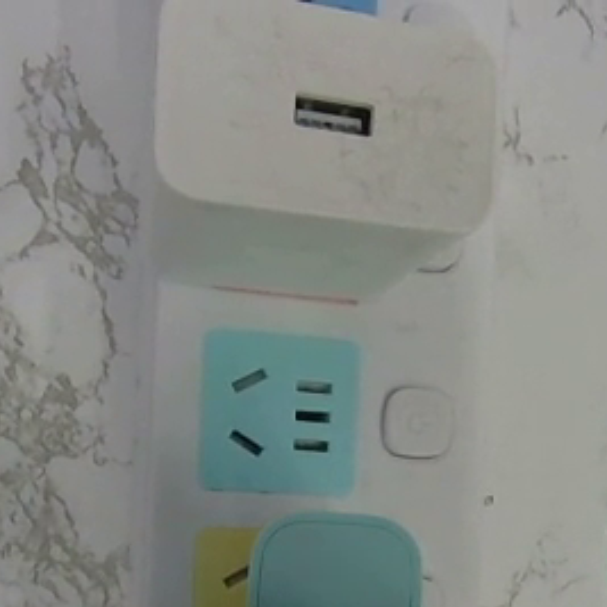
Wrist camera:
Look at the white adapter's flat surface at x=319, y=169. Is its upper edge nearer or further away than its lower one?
further away
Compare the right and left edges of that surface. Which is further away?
right
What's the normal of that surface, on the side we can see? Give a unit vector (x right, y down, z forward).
x=0.21, y=-0.20, z=-0.96
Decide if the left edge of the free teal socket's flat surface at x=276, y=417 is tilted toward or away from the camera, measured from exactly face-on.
toward
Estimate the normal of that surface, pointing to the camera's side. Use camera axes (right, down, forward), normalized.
x=0.21, y=-0.21, z=-0.96
